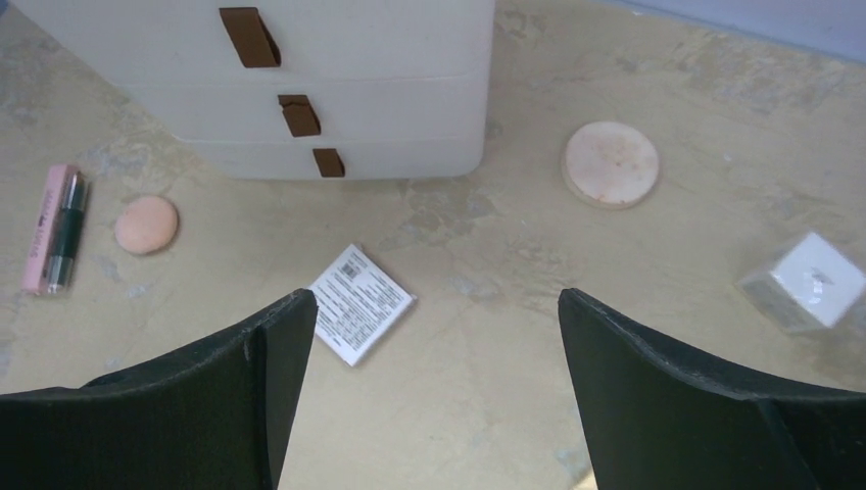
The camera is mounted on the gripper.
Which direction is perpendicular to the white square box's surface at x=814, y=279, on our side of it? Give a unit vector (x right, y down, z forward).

[-0.11, -0.29, -0.95]

